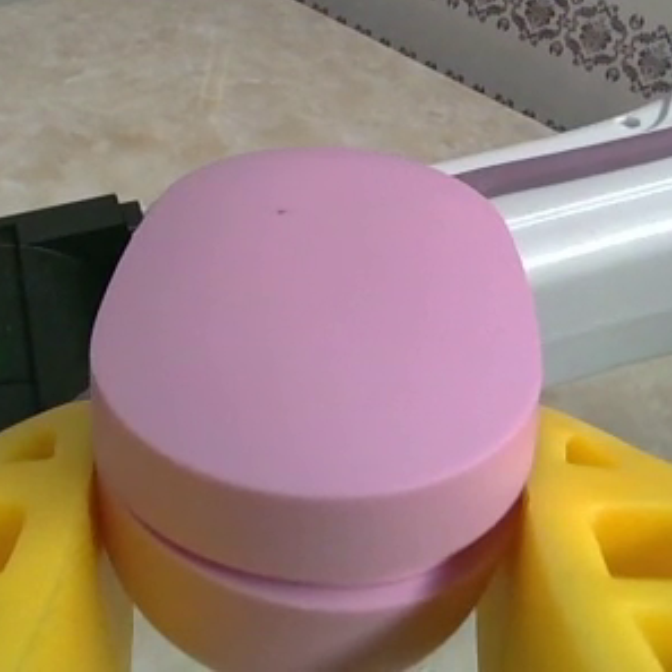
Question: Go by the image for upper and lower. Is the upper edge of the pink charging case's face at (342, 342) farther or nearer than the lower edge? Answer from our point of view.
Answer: Farther.

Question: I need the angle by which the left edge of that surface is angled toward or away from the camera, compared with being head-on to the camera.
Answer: Toward by 4 degrees.

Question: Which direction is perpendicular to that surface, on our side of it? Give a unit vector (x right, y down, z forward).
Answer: (0.04, -0.74, -0.67)

